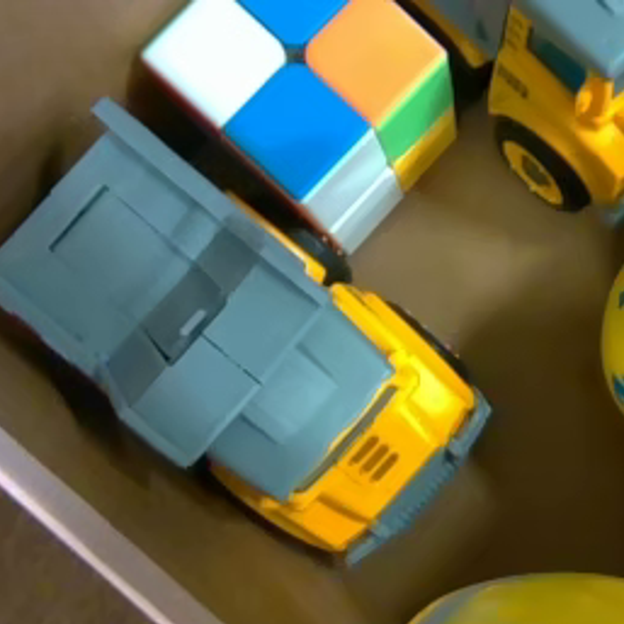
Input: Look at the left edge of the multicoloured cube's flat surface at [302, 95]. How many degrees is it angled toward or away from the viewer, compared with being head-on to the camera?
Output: 13° away
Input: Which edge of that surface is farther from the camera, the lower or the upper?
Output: Upper
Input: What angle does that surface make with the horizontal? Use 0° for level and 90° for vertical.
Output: 1°
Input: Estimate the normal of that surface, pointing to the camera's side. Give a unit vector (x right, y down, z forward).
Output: [-0.22, -0.15, -0.96]
